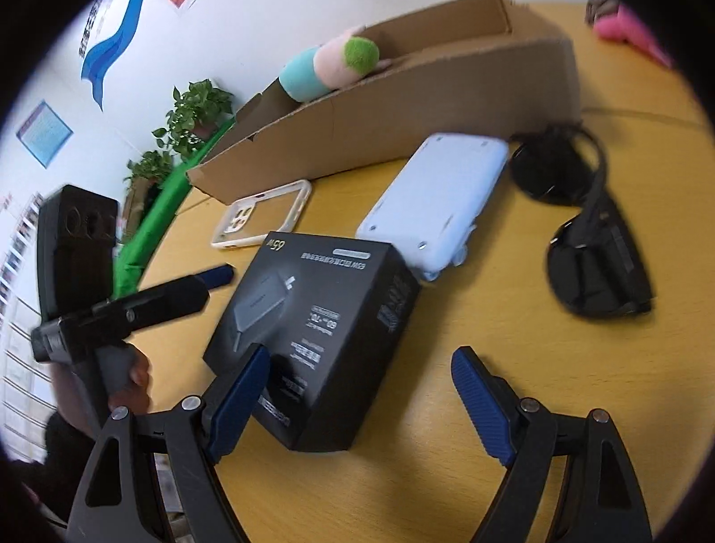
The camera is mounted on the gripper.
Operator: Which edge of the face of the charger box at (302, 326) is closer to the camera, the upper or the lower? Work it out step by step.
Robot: Normal (right, down, forward): (-0.47, -0.46, -0.75)
Result: Lower
